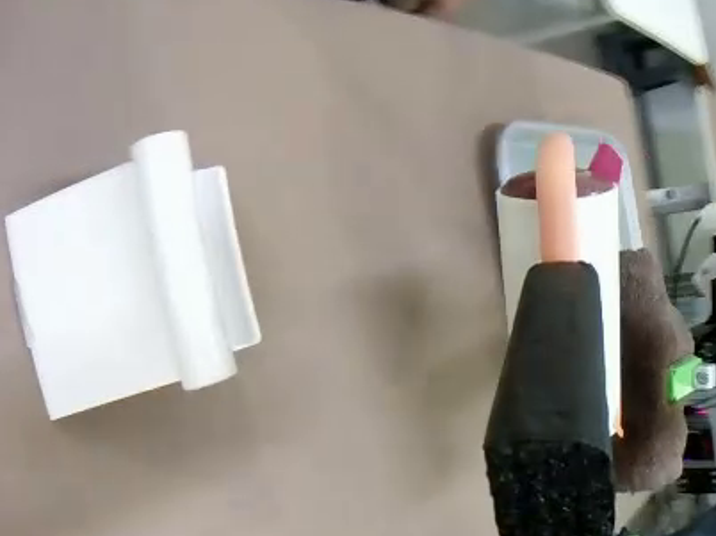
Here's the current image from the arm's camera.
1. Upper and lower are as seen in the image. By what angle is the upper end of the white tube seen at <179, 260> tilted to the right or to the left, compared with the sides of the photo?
Left by 12°
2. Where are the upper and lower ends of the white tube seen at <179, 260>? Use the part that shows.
<157, 134> and <210, 384>
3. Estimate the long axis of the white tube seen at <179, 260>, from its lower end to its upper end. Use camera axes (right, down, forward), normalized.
x=-0.23, y=-0.97, z=0.01
